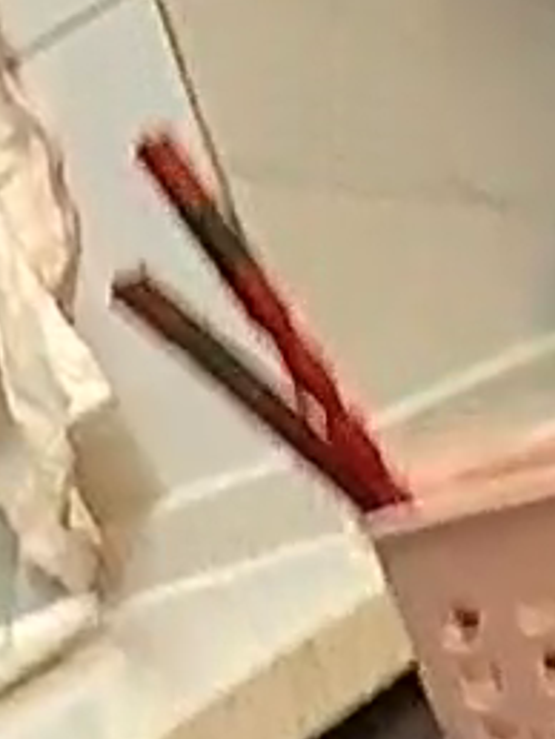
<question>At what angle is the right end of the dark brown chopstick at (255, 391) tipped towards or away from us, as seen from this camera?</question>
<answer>1 deg away from us.</answer>
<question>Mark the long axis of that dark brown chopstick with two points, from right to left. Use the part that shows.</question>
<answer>(392, 512) and (117, 275)</answer>
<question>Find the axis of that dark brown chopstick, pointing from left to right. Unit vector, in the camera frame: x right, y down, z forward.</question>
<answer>x=0.73, y=0.68, z=0.02</answer>
